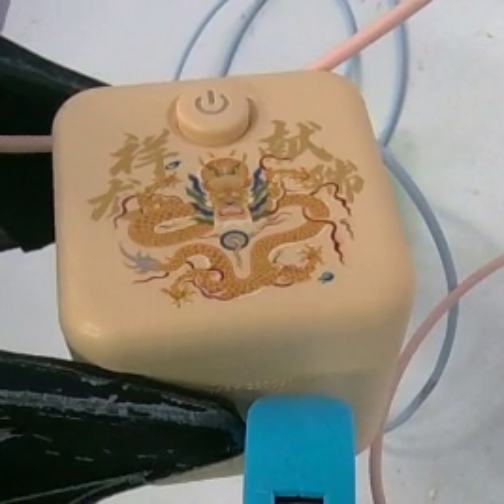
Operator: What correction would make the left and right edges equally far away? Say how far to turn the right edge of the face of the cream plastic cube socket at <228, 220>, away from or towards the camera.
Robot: Turn it away from the camera by 5°
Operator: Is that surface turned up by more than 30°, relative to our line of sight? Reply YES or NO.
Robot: YES
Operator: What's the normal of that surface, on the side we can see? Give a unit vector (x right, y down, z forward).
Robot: [-0.04, -0.59, -0.81]
